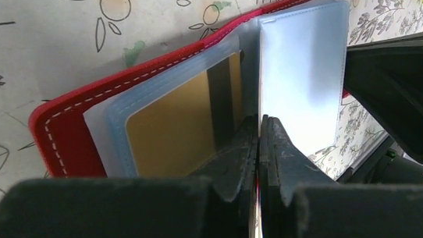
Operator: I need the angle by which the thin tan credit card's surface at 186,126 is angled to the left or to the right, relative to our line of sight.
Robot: To the right by 48 degrees
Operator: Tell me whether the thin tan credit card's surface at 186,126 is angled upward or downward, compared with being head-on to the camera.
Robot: Downward
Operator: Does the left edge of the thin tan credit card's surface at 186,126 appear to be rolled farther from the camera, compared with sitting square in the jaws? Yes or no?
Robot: No
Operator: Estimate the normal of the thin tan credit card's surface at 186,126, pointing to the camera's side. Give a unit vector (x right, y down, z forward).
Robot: (0.75, 0.27, -0.60)
